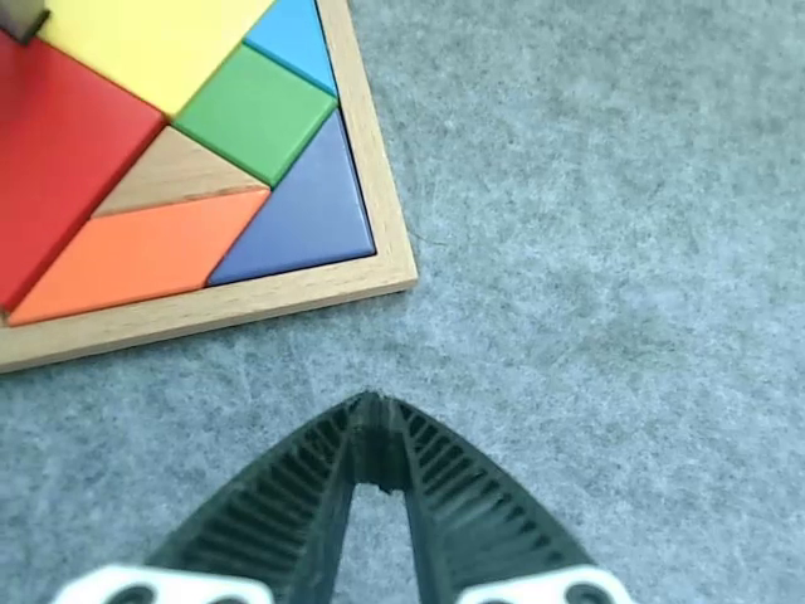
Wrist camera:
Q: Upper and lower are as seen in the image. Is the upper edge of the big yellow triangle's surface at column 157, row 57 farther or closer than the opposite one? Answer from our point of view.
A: farther
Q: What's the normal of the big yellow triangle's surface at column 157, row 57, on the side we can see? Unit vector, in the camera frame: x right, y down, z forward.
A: [0.09, -0.29, -0.95]
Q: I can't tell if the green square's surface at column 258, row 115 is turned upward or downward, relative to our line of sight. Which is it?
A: upward
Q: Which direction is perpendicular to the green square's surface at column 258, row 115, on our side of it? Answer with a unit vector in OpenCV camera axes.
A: [0.09, -0.27, -0.96]
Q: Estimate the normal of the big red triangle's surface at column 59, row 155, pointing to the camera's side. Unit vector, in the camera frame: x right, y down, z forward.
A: [0.09, -0.26, -0.96]
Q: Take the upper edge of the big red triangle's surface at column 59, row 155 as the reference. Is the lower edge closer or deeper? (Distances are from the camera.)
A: closer
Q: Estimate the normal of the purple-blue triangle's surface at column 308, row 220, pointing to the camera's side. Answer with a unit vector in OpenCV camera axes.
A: [0.10, -0.23, -0.97]
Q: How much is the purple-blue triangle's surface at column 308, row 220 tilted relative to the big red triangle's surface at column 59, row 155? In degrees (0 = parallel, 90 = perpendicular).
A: 2°
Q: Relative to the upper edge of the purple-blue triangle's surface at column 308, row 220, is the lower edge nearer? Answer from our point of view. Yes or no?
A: yes
